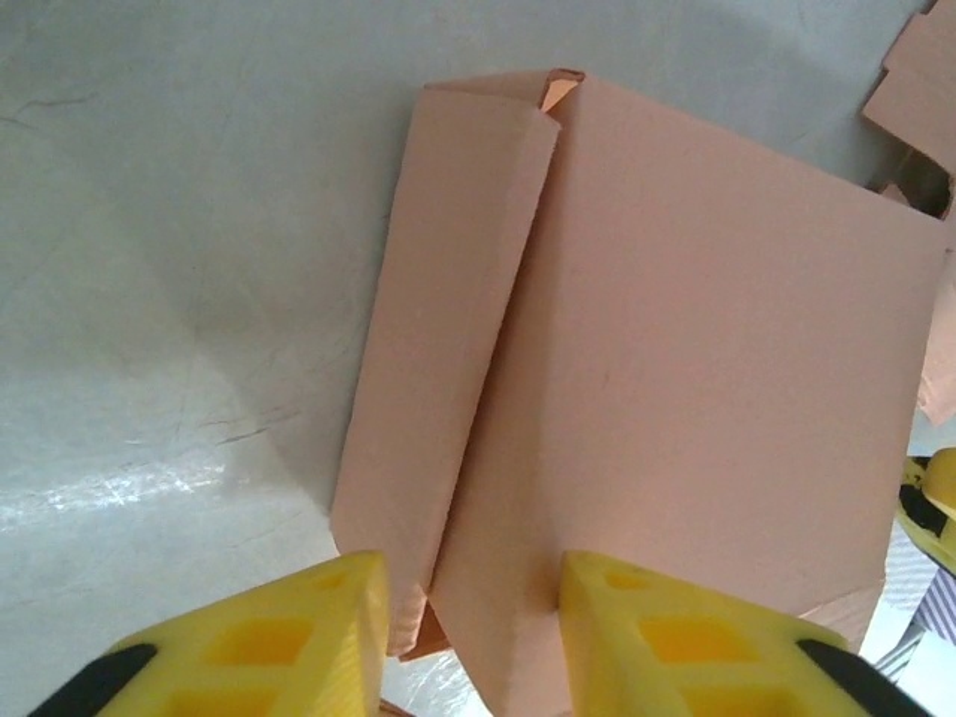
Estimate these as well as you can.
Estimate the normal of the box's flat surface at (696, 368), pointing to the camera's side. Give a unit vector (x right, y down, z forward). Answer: [0.56, 0.19, -0.81]
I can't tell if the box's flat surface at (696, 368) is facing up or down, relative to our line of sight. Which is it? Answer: Down.
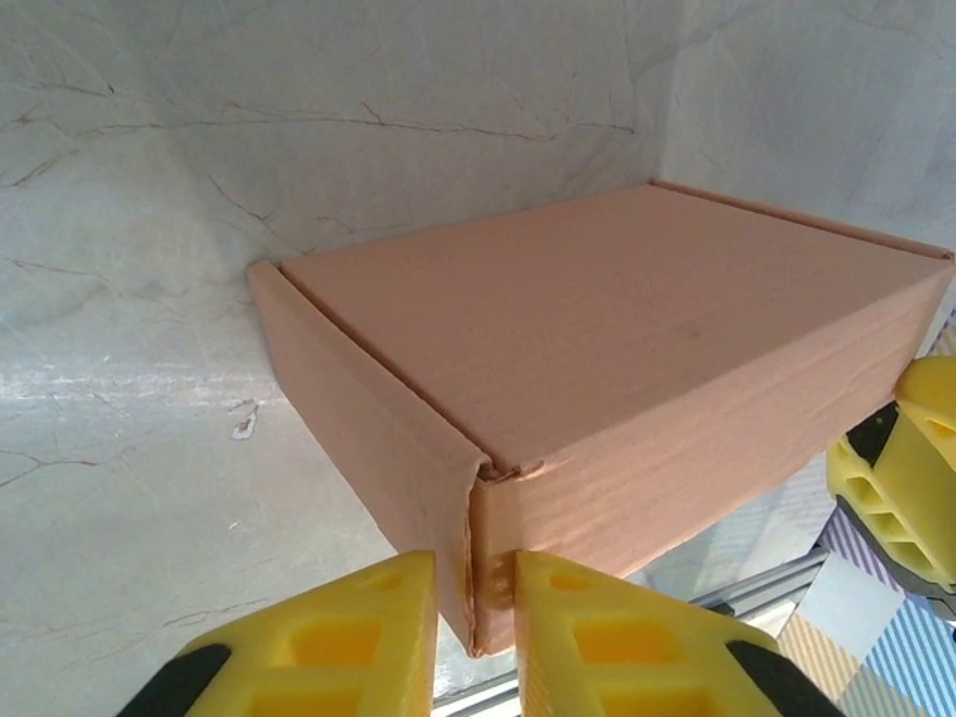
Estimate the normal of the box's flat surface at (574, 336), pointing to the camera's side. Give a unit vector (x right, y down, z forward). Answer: [-0.01, -0.87, -0.50]
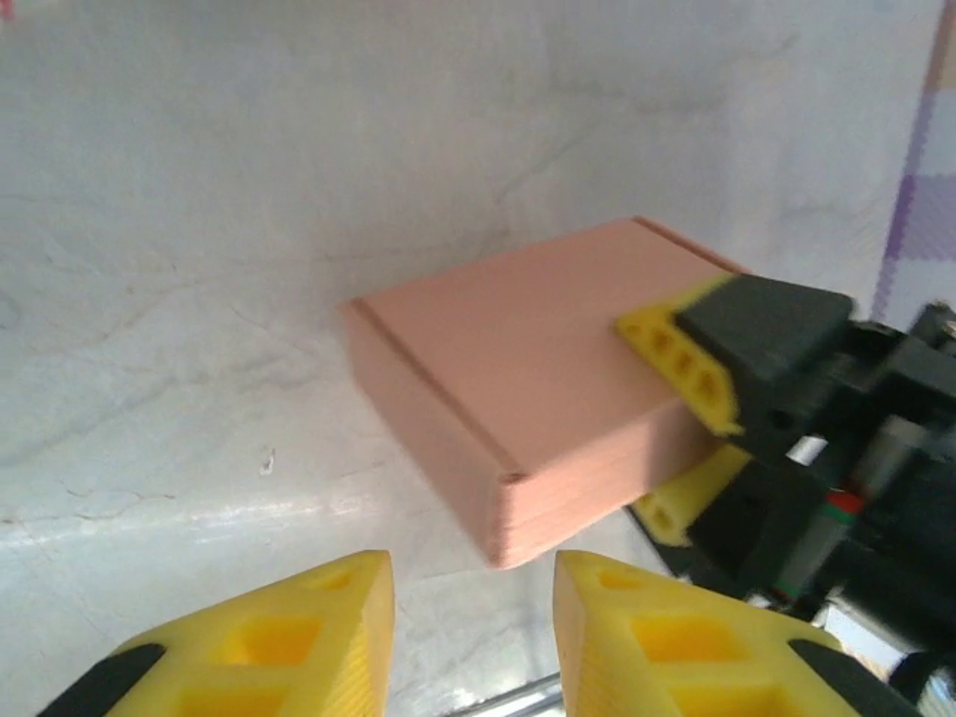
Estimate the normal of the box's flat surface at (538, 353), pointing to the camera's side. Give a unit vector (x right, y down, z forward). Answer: [0.01, -0.77, -0.64]
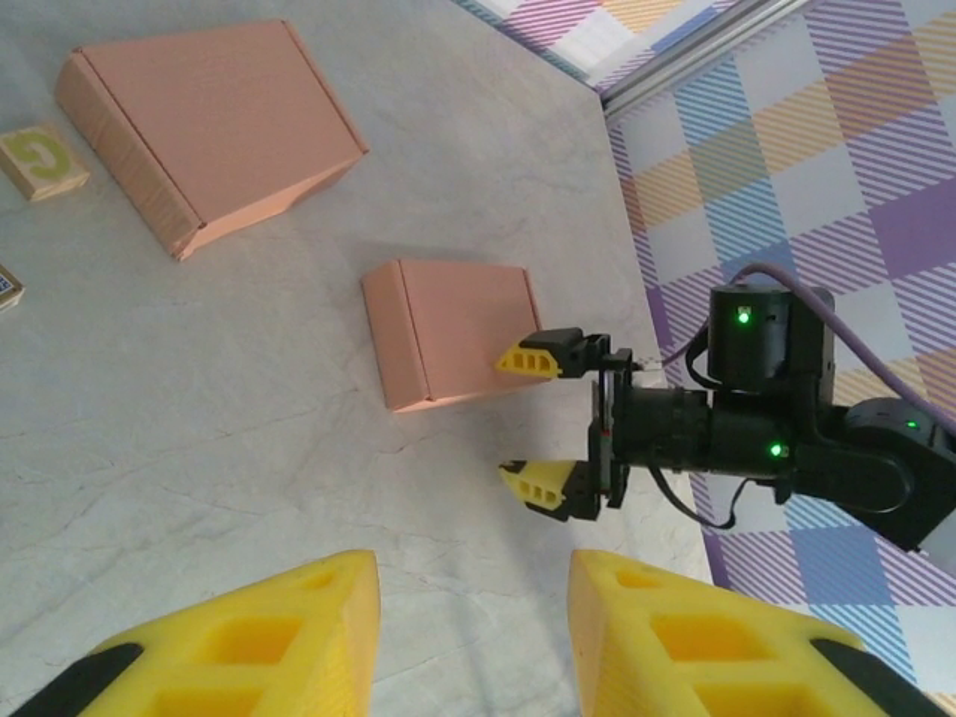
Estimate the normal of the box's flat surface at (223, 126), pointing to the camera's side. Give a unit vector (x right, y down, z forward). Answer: [0.72, -0.24, -0.66]
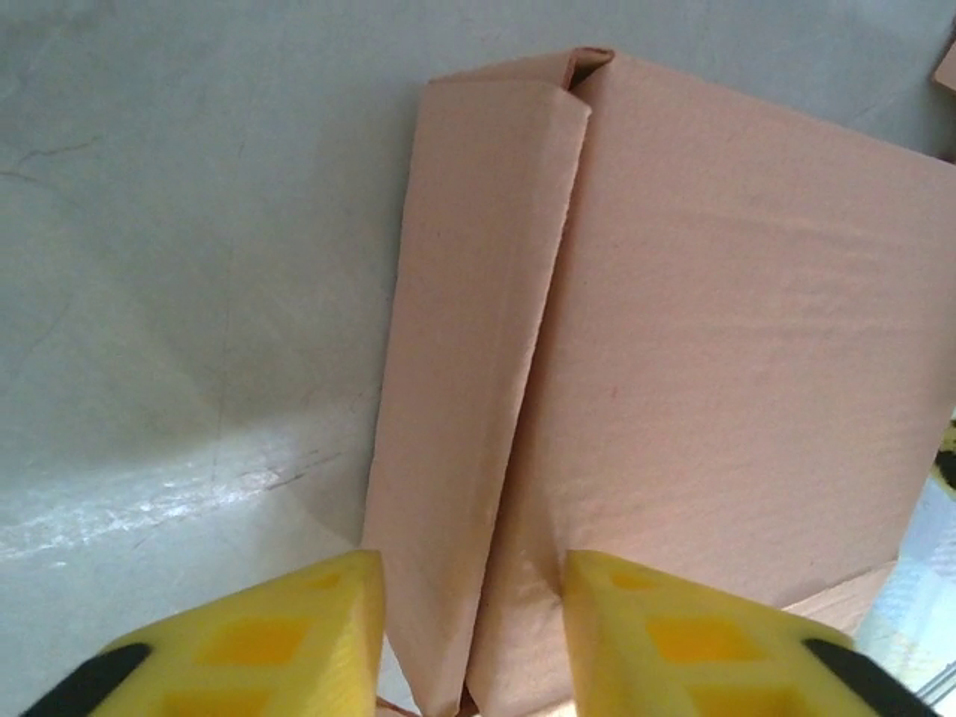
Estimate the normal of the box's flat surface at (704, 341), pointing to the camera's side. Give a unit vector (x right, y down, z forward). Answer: [0.52, 0.31, -0.80]
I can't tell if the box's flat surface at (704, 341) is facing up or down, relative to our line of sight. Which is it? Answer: Down.
